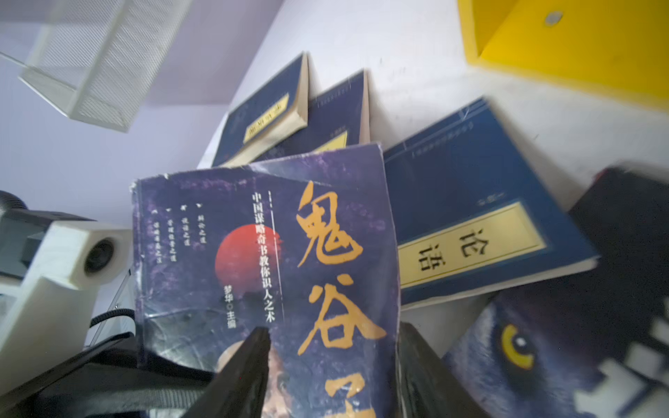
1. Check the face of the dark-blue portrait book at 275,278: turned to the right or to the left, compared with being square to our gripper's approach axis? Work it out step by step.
Normal (right, down, forward): (-0.13, -0.09, -0.99)
Fingers: (-0.02, -0.47, 0.88)
Result: to the left
